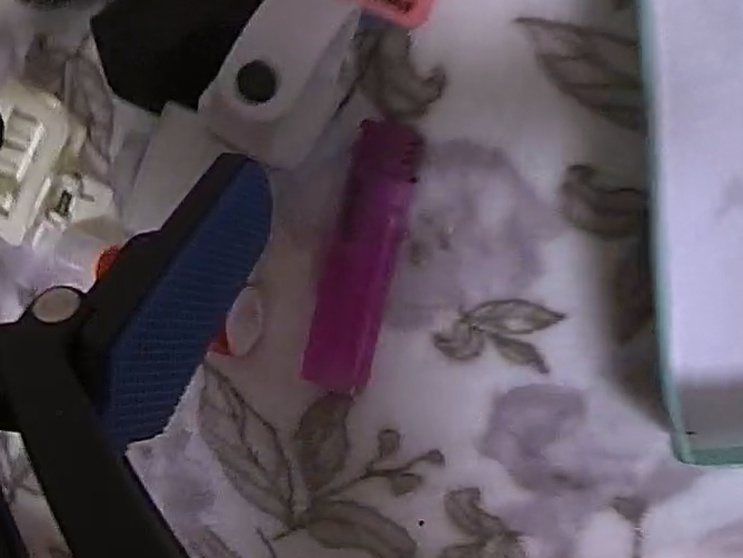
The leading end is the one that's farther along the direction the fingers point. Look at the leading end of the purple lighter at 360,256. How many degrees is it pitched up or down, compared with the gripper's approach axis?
48° up
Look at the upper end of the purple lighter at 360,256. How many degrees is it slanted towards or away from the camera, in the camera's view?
2° towards
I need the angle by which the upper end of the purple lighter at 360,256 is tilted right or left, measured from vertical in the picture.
13° right
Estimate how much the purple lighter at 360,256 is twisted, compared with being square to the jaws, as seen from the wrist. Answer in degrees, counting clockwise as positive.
14
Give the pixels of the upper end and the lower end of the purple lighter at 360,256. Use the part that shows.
393,122 and 330,390
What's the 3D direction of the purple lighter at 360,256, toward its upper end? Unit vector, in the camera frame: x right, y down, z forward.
[0.24, -0.97, -0.06]
